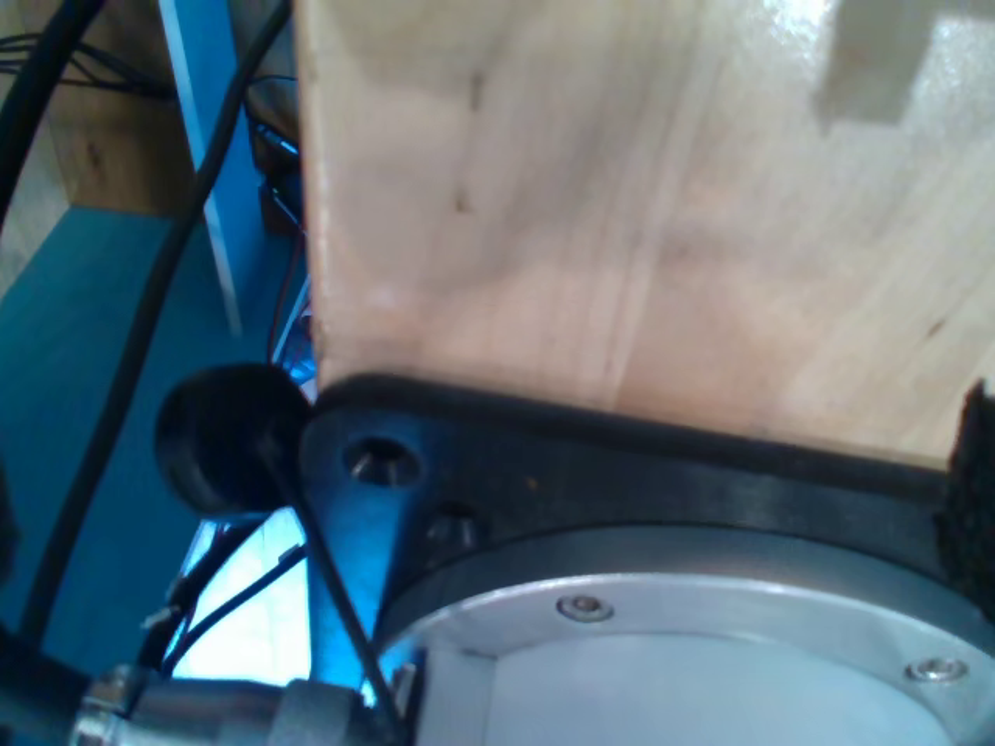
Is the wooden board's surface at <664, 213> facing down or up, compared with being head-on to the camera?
Down.
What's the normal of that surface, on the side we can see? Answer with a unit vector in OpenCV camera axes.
(-0.13, 0.69, -0.71)
